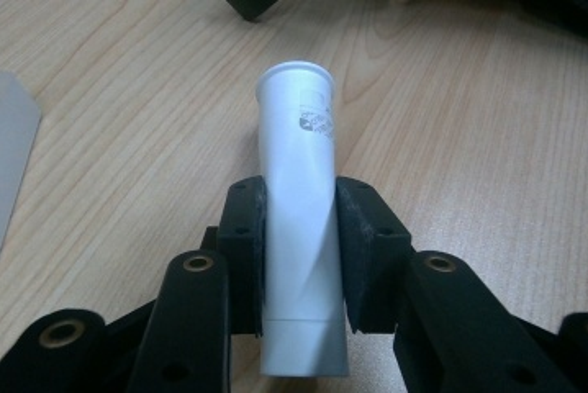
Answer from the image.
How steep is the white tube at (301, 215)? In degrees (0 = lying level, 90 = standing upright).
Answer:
3 degrees
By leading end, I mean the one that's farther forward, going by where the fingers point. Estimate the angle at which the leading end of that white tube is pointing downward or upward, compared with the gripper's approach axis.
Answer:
47 degrees up
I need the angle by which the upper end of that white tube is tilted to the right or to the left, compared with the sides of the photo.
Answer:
2 degrees left
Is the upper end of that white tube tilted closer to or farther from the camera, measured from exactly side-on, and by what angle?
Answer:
27 degrees farther
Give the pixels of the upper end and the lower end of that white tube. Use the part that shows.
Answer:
(295, 61) and (306, 376)
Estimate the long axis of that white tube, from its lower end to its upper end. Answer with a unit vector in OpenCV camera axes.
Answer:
(-0.02, -0.90, 0.43)
